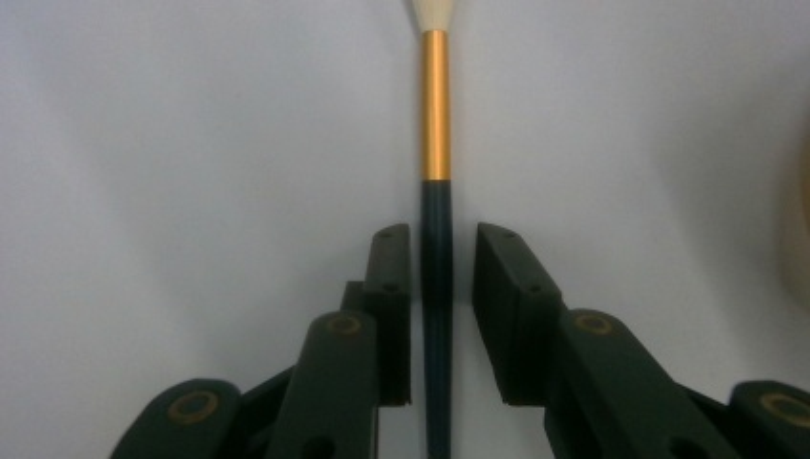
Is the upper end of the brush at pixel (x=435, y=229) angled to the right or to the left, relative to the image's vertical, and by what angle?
1° to the left.
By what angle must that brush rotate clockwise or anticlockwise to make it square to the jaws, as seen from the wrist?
Turn it 1° clockwise.
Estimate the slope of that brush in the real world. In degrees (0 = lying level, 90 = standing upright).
1°.
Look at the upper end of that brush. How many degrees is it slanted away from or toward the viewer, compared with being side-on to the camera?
7° toward the viewer.
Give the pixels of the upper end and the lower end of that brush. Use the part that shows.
(x=433, y=0) and (x=438, y=458)
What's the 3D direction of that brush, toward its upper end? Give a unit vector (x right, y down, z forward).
[-0.02, -1.00, -0.09]
